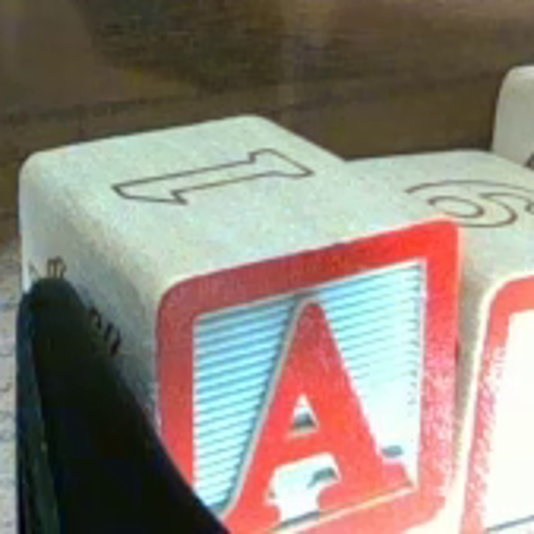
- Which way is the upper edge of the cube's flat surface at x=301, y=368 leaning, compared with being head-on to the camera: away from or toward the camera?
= toward
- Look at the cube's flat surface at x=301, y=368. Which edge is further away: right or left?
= right
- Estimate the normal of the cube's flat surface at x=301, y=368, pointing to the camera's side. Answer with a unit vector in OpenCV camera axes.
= x=0.55, y=0.37, z=-0.75
